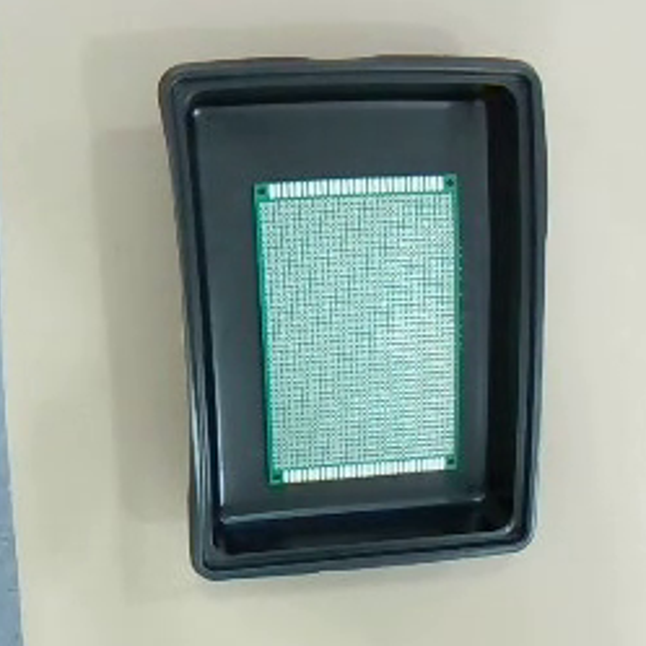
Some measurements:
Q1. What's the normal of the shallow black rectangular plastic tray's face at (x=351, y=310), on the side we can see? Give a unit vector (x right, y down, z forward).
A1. x=0.20, y=0.19, z=-0.96

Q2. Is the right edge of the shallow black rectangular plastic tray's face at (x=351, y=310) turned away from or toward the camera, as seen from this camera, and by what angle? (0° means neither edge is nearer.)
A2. away from the camera by 13°

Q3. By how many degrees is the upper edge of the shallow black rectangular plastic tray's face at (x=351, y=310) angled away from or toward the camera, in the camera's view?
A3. toward the camera by 10°

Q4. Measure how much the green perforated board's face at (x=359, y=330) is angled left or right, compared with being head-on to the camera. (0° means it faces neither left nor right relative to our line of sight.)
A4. right by 14°

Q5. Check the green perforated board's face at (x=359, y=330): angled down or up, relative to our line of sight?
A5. down

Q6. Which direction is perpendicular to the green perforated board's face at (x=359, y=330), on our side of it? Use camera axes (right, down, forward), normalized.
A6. x=0.21, y=0.19, z=-0.96

